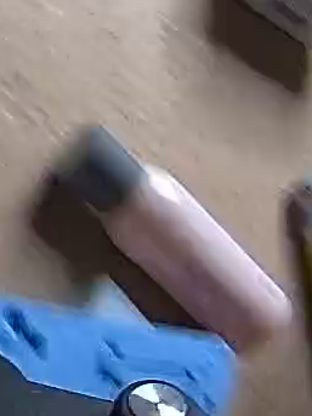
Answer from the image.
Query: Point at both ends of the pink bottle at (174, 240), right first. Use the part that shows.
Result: (273, 339) and (70, 142)
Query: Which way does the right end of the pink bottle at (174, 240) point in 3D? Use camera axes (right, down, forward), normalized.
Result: [0.68, 0.63, 0.37]
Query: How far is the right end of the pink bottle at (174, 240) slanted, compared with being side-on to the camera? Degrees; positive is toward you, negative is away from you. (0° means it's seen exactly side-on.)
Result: -25
